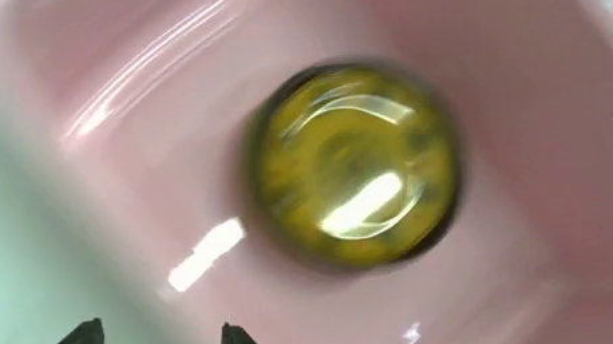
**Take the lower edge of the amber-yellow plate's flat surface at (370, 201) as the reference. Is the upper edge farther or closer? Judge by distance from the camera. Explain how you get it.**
Normal (right, down, forward): x=0.28, y=-0.24, z=-0.93
Result: Farther

